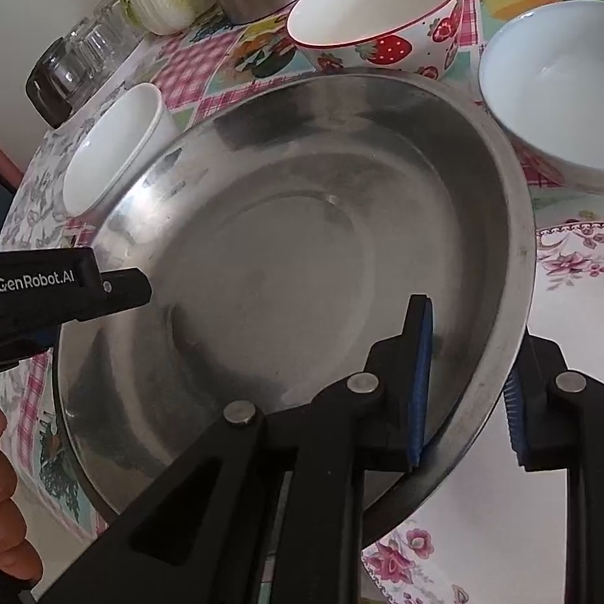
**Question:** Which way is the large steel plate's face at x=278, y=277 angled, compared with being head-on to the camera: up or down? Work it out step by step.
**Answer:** Normal (right, down, forward): [-0.51, -0.31, -0.81]
Result: up

